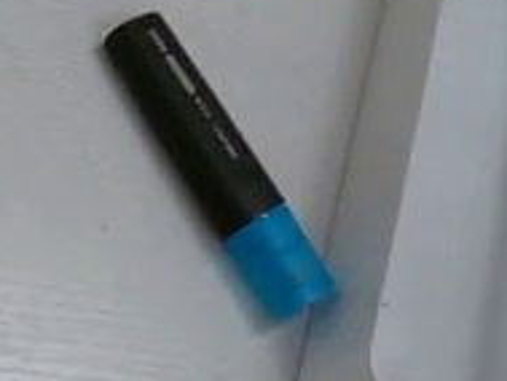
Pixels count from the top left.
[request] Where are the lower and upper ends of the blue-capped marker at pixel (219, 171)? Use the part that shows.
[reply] (307, 312) and (125, 21)
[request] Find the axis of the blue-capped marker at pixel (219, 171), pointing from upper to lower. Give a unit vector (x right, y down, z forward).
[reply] [0.54, 0.84, -0.08]
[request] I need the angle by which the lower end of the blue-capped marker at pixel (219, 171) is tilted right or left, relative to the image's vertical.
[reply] 32 degrees right
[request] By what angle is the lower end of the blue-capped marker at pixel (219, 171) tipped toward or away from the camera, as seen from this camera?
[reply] 7 degrees toward
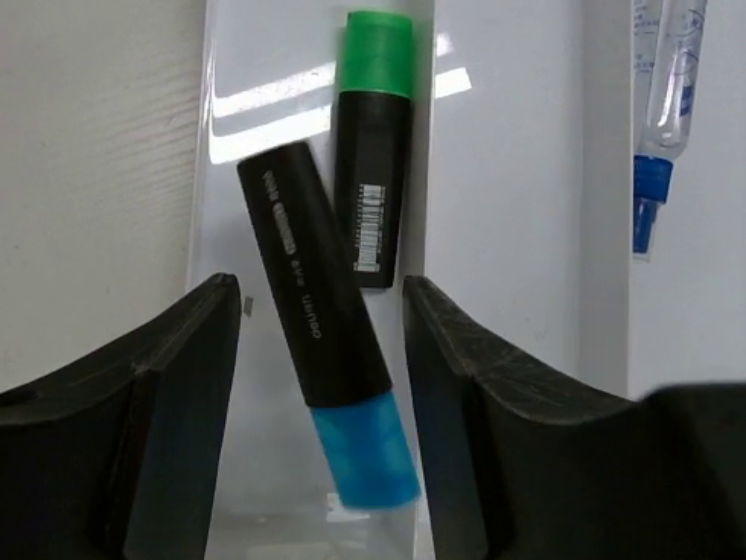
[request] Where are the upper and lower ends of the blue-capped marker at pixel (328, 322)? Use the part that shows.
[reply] (275, 148) and (385, 511)
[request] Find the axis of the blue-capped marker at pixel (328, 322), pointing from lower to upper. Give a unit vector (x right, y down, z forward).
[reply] [-0.28, -0.95, -0.16]
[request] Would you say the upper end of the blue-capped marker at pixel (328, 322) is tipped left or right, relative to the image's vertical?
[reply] left
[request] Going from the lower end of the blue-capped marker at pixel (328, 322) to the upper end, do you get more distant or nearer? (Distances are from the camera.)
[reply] nearer
